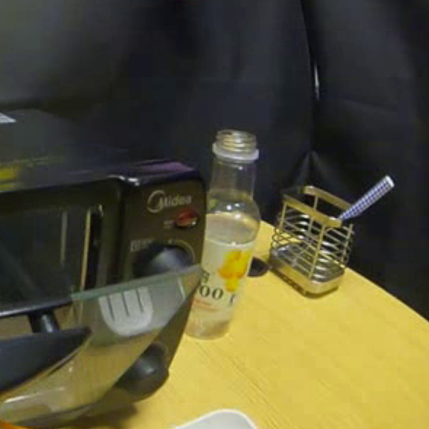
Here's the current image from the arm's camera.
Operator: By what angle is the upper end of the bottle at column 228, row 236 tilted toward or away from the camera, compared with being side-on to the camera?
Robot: toward by 13 degrees
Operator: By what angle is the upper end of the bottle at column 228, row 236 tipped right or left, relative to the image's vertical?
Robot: right by 8 degrees
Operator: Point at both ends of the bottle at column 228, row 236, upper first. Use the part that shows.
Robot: column 235, row 130 and column 206, row 340
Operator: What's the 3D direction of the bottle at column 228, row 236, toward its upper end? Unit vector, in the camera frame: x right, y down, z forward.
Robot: x=0.11, y=-0.98, z=-0.16
